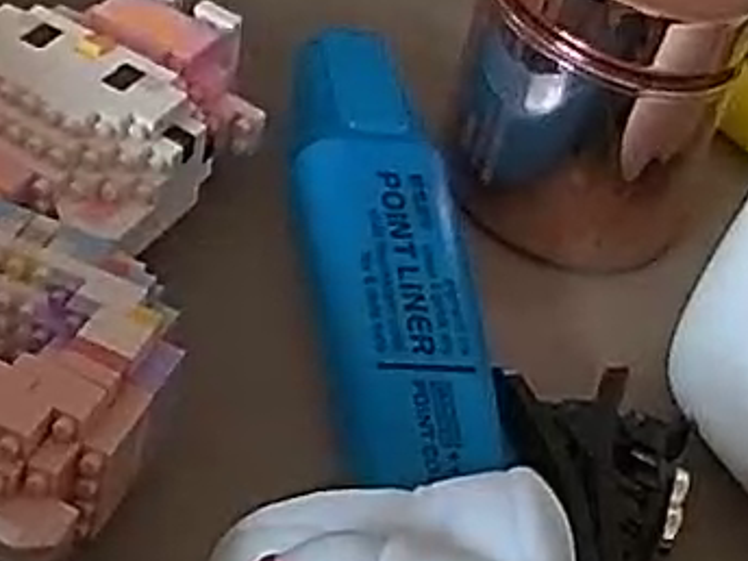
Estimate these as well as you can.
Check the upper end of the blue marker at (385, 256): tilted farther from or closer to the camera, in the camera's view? Farther.
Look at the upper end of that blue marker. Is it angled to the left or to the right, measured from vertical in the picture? Left.
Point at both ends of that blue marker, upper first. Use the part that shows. (327, 31) and (431, 484)
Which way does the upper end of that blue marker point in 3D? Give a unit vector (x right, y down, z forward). (-0.16, -0.77, 0.62)
